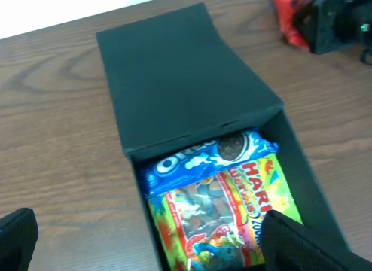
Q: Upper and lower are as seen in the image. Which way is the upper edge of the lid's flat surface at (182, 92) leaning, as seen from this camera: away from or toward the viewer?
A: Away
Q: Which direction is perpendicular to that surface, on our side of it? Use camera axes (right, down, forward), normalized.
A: [-0.06, -0.67, -0.74]
